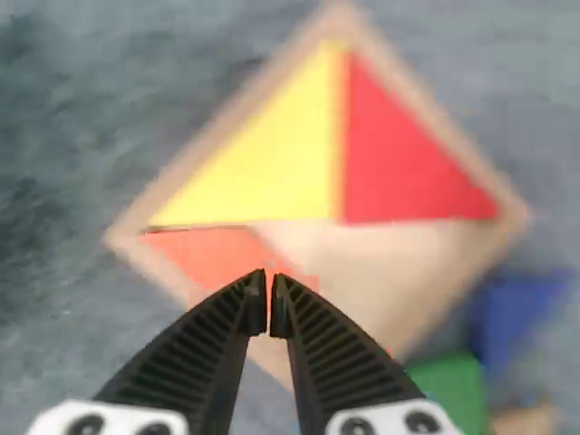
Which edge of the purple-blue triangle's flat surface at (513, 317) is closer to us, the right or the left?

the left edge

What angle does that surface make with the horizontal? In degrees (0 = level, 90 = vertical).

3°

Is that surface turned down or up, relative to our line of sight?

down

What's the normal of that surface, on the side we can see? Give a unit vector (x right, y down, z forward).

(0.14, 0.12, -0.98)

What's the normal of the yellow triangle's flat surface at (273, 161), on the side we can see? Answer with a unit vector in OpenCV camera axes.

(0.08, 0.08, -0.99)

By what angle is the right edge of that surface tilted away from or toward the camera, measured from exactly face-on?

2° away from the camera

